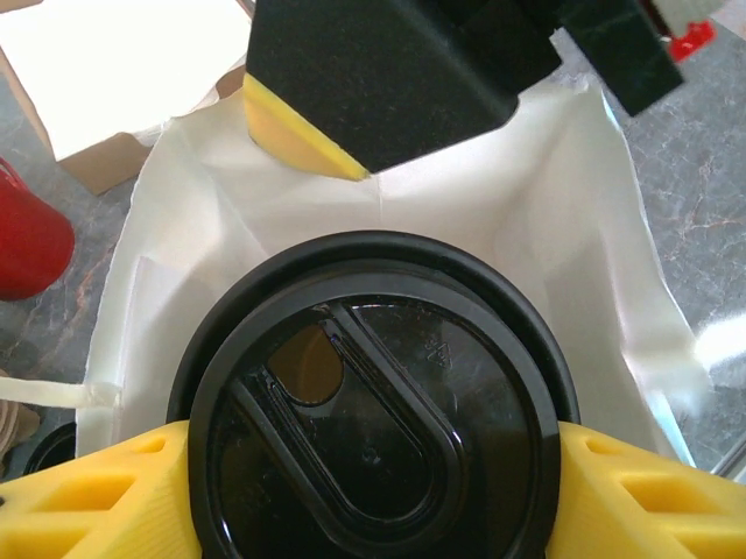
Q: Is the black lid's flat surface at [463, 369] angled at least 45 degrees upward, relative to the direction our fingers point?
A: no
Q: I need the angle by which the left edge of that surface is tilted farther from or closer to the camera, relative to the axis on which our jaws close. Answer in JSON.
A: {"direction": "closer", "degrees": 1}
